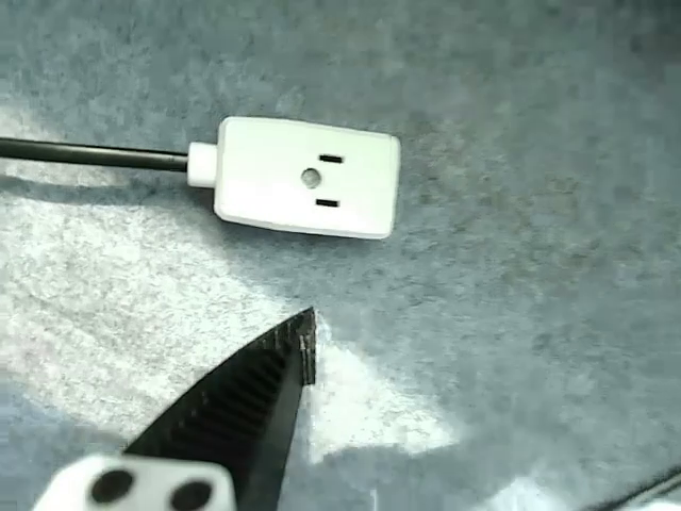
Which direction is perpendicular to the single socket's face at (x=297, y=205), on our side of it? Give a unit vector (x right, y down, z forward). [0.20, 0.14, -0.97]
